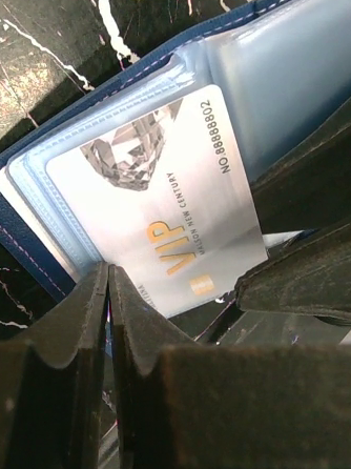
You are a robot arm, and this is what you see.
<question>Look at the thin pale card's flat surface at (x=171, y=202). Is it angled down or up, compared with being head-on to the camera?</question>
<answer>Down.</answer>
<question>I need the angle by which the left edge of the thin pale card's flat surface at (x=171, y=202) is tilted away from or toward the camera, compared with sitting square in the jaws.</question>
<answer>Toward the camera by 8°.</answer>
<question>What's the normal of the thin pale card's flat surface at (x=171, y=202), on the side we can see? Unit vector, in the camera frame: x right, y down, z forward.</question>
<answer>[0.26, 0.58, -0.77]</answer>
